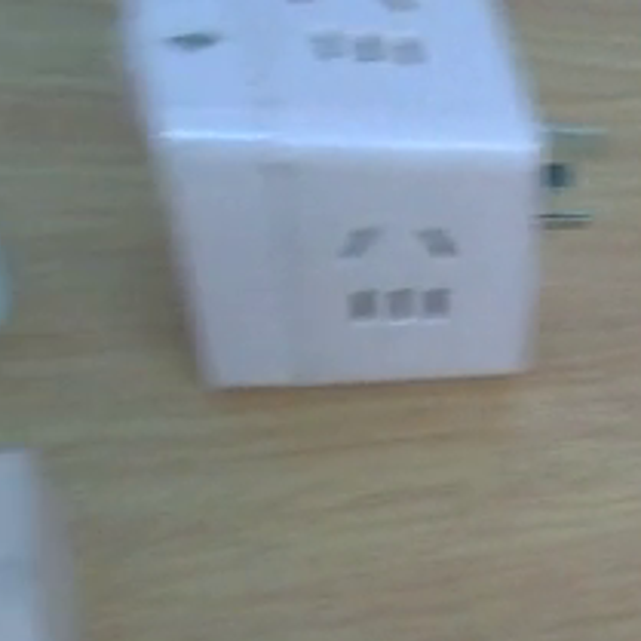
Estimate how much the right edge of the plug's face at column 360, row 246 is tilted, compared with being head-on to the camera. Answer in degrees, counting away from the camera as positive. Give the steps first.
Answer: Normal (right, down, forward): [0.11, 0.69, -0.72]
Result: 9
